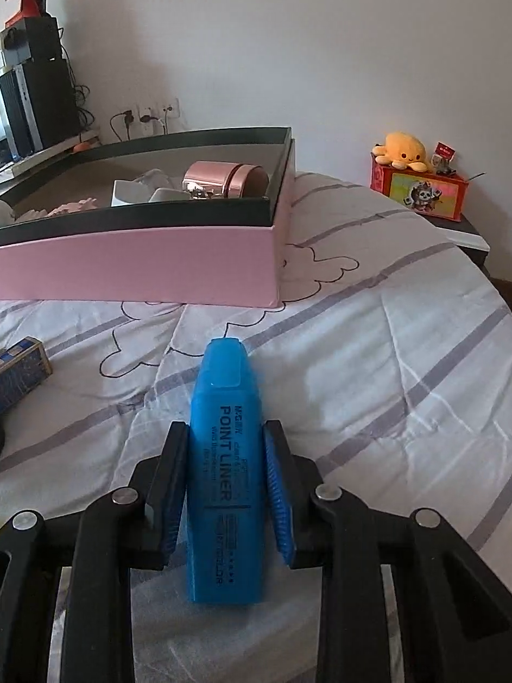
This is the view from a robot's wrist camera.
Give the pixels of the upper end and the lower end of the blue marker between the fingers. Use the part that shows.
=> <224, 338> and <226, 604>
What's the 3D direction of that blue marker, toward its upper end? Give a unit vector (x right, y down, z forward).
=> [-0.07, -0.76, 0.65]
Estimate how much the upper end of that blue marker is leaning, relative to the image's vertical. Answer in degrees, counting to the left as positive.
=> 0
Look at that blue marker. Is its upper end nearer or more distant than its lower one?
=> More distant.
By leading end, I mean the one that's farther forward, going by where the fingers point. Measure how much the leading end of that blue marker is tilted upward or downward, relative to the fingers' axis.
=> 36 degrees up.
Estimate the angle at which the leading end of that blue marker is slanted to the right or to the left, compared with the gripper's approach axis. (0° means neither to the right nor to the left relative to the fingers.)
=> 0 degrees.
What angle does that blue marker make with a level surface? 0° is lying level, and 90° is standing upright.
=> 5 degrees.
